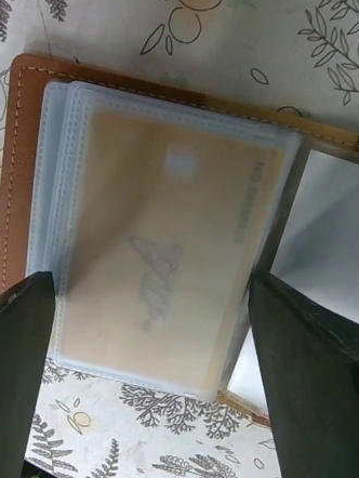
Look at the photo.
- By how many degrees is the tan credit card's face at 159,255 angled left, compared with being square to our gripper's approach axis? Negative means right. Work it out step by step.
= Normal (right, down, forward): [-0.08, 0.41, -0.91]
Fingers: [-0.03, -0.79, 0.62]
Result: 8
